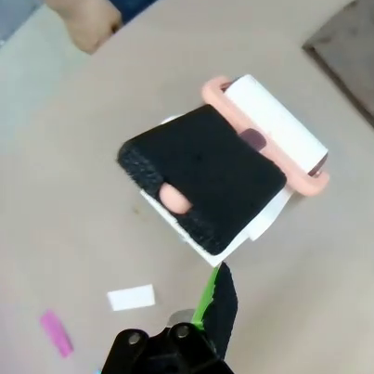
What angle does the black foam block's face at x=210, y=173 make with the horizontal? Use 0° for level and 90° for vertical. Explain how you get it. Normal (right, down, forward): [0.41, -0.58, -0.71]
Up: [-0.12, -0.10, -0.99]
Result: 45°
